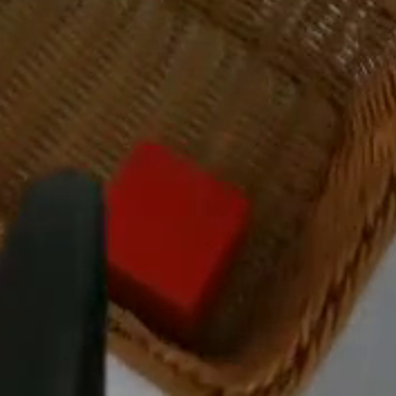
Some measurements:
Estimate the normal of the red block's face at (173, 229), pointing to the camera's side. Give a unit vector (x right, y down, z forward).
(0.10, -0.47, -0.88)
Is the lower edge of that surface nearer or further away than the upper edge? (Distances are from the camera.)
nearer
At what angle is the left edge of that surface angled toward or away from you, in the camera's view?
toward by 6°
